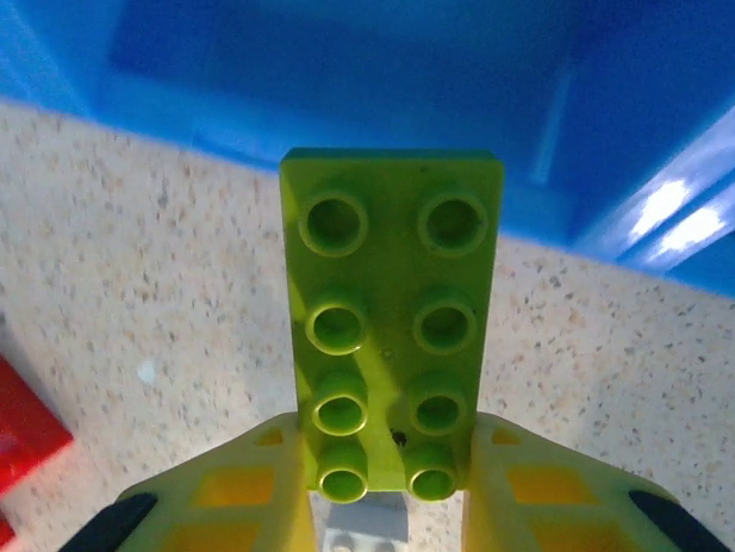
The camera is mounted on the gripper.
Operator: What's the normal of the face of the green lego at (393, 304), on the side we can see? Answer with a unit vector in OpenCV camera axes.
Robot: x=-0.04, y=0.38, z=-0.92
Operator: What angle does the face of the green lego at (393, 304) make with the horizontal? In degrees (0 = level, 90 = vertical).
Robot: 13°.
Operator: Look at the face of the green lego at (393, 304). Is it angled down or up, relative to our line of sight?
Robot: Down.
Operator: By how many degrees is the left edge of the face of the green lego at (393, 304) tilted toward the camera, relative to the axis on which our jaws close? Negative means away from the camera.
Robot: 0
